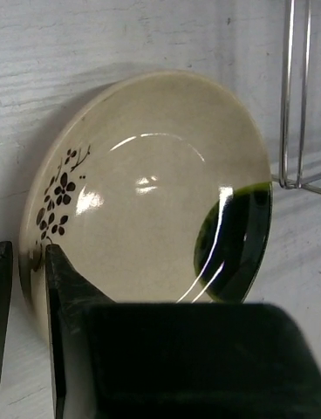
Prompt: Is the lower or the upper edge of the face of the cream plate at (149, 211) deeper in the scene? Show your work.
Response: Normal (right, down, forward): x=0.65, y=0.20, z=-0.73
Result: lower

